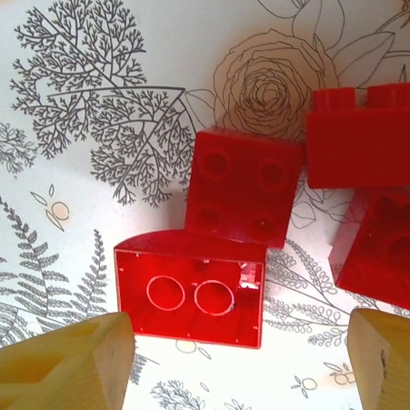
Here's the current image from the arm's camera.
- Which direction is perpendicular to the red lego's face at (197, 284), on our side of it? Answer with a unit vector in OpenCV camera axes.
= (-0.20, 0.24, -0.95)
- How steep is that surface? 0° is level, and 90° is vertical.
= 3°
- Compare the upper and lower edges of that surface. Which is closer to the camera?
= upper
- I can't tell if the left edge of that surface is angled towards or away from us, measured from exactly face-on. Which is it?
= away
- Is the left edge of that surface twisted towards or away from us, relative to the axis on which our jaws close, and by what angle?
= 7° away
